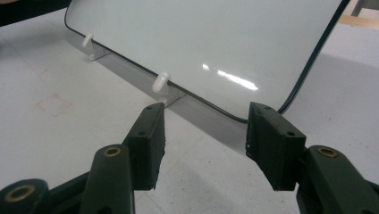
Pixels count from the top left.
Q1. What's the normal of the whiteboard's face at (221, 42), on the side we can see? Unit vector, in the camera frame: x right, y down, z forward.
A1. x=-0.50, y=-0.15, z=-0.85

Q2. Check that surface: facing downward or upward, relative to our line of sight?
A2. Upward

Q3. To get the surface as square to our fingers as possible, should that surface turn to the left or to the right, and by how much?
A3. Turn it 34° to the right

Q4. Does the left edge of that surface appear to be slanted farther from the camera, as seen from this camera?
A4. Yep

